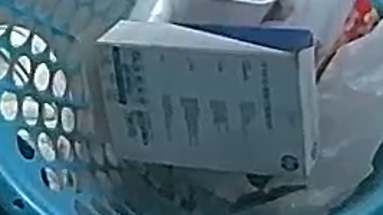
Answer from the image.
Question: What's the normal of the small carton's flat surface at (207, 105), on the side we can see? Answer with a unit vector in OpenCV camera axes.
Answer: x=-0.38, y=0.41, z=-0.83

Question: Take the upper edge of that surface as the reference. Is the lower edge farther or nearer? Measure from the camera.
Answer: Farther

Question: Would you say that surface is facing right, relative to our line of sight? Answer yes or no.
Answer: No

